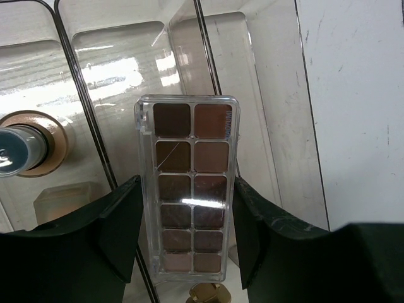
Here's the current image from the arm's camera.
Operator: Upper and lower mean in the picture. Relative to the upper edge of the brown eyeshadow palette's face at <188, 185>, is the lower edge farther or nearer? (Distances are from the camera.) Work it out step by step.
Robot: Normal (right, down, forward): x=0.02, y=0.39, z=-0.92
Result: farther
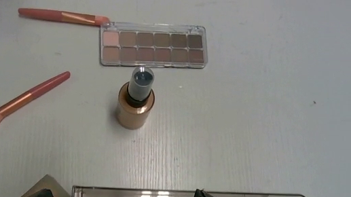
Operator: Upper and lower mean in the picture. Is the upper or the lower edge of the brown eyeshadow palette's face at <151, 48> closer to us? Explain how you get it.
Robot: Normal (right, down, forward): x=0.24, y=-0.39, z=-0.89
Result: the lower edge
